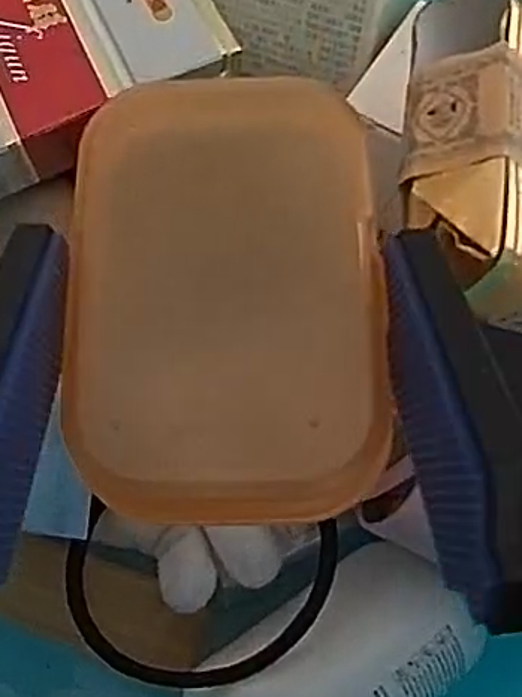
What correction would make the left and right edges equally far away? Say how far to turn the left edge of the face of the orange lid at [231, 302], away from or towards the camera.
turn it 4 degrees towards the camera
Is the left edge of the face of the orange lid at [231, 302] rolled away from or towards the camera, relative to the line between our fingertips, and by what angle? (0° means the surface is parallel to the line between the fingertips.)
5 degrees away
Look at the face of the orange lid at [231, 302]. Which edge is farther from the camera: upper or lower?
upper
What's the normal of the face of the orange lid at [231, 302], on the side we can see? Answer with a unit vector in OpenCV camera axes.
(-0.04, -0.25, -0.97)
